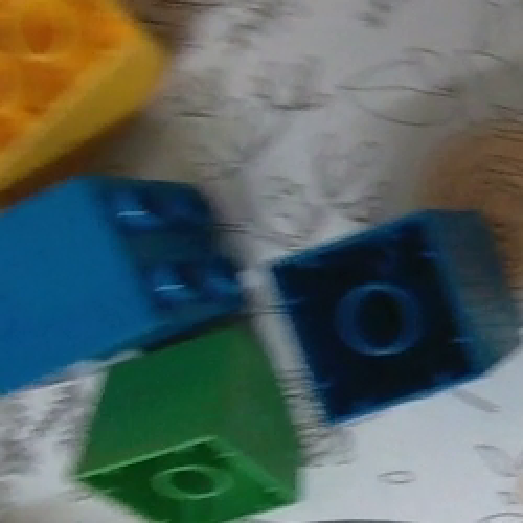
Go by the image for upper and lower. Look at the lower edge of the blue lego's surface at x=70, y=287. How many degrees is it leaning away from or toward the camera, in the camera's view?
Away by 7 deg.

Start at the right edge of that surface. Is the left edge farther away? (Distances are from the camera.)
Yes.

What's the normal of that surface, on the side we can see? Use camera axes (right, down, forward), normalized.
x=-0.46, y=0.06, z=-0.89

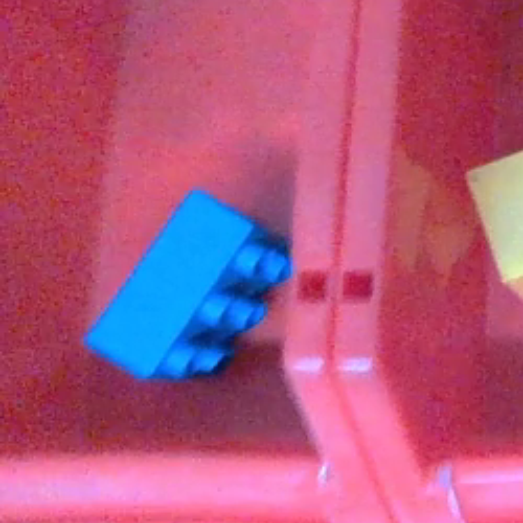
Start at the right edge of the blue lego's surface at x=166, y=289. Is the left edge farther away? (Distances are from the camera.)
Yes.

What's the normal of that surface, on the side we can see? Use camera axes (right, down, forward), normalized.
x=-0.44, y=-0.19, z=-0.88

